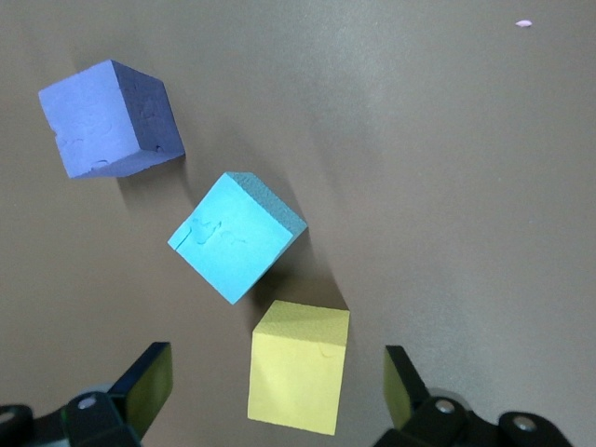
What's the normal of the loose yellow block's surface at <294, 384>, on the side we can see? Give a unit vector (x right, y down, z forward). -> (-0.17, 0.14, -0.97)
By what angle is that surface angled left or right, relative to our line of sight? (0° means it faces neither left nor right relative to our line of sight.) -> Left by 12 degrees
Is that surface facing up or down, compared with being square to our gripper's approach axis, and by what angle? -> Down by 4 degrees
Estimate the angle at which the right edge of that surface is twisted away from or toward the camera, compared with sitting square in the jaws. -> Toward by 10 degrees
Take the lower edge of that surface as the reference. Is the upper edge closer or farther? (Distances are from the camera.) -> Closer
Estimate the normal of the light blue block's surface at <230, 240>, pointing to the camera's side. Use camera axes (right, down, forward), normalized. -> (-0.18, 0.12, -0.98)
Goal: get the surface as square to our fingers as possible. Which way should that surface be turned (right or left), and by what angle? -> Turn it right by 10 degrees
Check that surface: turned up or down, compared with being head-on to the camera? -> Down
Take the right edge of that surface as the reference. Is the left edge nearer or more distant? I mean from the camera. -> More distant
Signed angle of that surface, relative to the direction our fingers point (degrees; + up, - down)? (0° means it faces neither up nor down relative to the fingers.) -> -3
